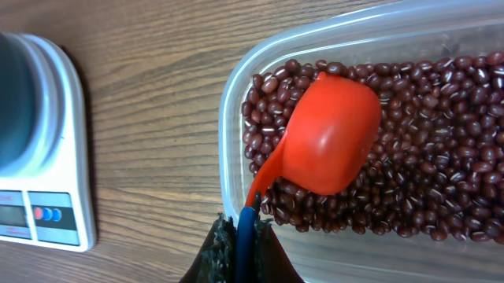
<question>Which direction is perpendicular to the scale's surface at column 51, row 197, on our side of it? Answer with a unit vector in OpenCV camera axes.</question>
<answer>x=-0.32, y=0.12, z=-0.94</answer>
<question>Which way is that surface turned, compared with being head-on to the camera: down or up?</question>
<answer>down</answer>
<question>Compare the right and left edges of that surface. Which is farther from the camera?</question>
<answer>the left edge</answer>
